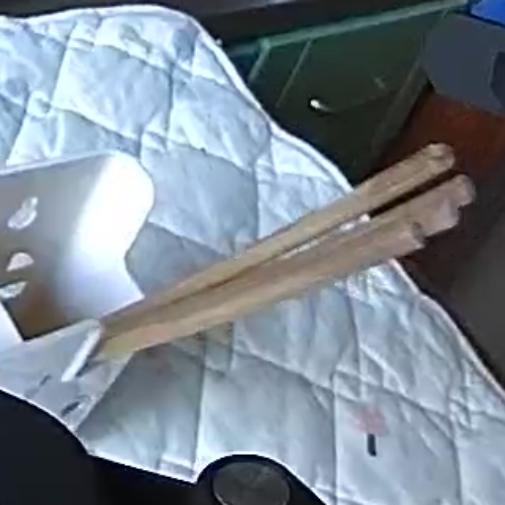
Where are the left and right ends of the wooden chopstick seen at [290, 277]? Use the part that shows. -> [97, 348] and [476, 192]
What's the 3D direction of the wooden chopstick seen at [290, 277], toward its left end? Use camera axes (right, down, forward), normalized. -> x=-0.76, y=0.30, z=0.58
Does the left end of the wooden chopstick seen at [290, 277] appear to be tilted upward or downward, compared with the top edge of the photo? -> down
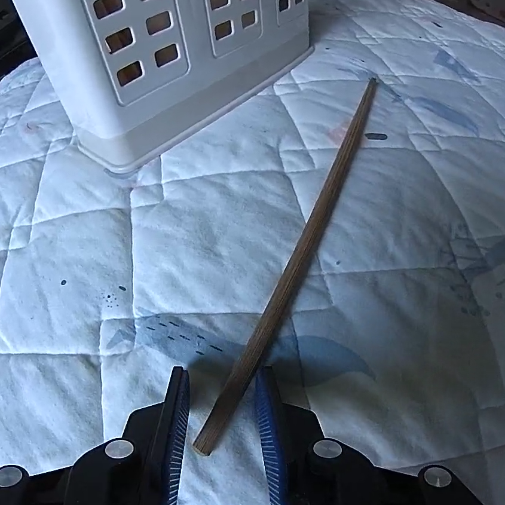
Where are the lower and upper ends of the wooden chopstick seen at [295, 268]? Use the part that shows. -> [201, 453] and [376, 79]
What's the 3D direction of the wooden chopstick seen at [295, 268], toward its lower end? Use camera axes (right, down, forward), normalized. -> x=-0.42, y=0.76, z=-0.49
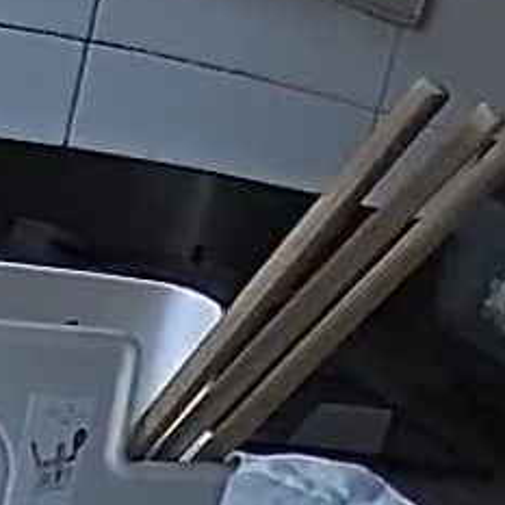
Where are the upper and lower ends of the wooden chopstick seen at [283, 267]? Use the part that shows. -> [438, 85] and [129, 454]
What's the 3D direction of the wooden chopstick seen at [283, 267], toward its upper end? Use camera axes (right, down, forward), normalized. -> x=0.55, y=-0.71, z=-0.45
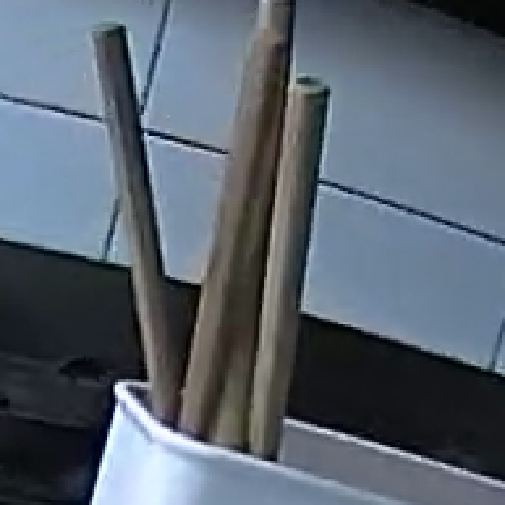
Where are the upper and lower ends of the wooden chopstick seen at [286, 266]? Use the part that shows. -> [308, 78] and [261, 456]
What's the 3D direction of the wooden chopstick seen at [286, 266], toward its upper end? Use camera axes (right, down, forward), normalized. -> x=0.12, y=-0.89, z=-0.44
